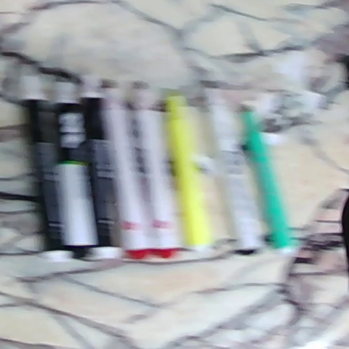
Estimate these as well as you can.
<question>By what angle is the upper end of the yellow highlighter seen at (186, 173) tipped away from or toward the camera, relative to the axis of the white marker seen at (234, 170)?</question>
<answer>1 degree away</answer>
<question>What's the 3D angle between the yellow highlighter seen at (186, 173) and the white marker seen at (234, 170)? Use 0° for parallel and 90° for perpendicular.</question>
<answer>2 degrees</answer>
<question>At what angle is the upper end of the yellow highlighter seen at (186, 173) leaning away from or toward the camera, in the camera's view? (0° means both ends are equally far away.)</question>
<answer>11 degrees away</answer>
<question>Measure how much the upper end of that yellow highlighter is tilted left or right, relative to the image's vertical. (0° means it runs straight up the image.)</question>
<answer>10 degrees left</answer>
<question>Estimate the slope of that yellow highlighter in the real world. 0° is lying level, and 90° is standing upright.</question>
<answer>0 degrees</answer>
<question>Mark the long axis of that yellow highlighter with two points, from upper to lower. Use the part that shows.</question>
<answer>(173, 95) and (200, 250)</answer>
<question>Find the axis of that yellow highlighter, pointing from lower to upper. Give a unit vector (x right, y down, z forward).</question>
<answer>x=-0.16, y=-0.97, z=0.19</answer>
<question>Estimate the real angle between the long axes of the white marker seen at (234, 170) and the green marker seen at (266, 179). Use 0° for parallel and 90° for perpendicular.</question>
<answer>3 degrees</answer>
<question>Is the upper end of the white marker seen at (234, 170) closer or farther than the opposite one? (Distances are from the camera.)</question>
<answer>Farther</answer>
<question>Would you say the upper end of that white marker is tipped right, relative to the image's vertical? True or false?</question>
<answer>False</answer>
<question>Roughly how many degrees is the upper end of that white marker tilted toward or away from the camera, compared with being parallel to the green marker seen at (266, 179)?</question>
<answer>2 degrees toward</answer>
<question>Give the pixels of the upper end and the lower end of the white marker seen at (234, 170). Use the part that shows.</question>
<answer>(214, 86) and (254, 253)</answer>
